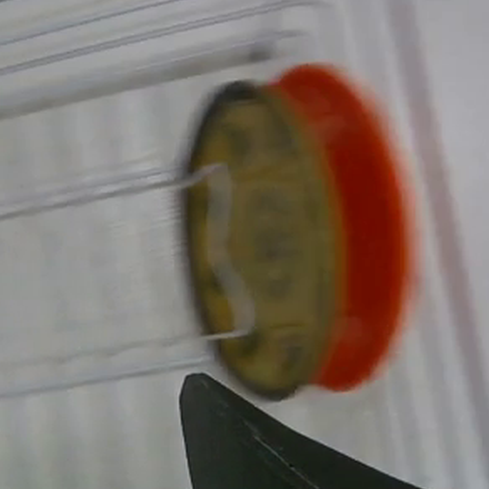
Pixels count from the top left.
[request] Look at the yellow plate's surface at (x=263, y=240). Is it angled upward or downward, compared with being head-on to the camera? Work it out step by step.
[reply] Normal (right, down, forward): (-0.87, 0.10, -0.47)
Result: Downward
